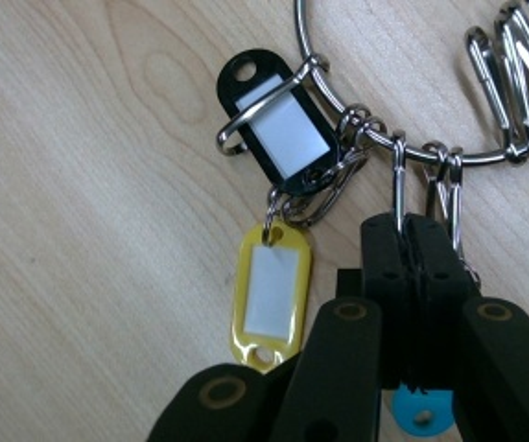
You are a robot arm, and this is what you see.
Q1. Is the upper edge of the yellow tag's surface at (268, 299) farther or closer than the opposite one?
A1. closer

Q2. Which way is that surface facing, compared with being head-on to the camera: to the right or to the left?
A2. to the left

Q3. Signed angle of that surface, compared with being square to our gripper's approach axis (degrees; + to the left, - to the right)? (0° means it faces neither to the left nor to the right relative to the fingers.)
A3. 3

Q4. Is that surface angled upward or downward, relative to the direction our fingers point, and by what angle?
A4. 13° upward

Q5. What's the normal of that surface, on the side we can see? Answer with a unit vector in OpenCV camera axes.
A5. [-0.28, 0.09, -0.96]

